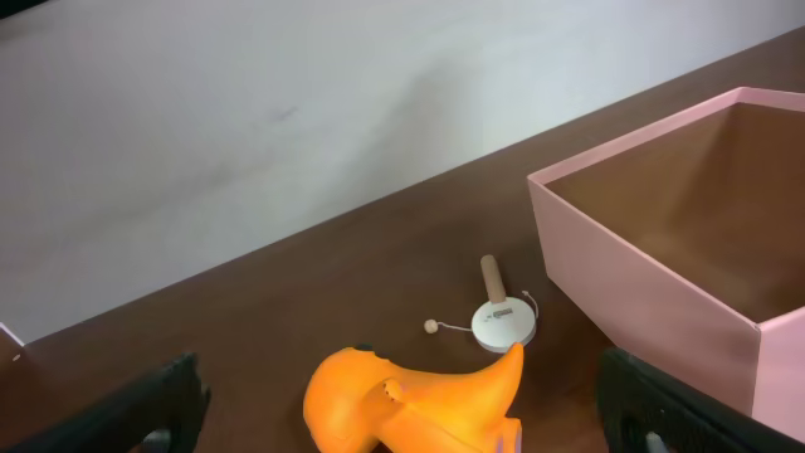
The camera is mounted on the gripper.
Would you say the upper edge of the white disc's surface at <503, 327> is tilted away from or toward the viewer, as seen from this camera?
Away.
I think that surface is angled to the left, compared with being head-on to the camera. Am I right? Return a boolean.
True
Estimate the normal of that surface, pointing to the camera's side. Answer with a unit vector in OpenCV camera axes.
[-0.39, -0.78, -0.49]
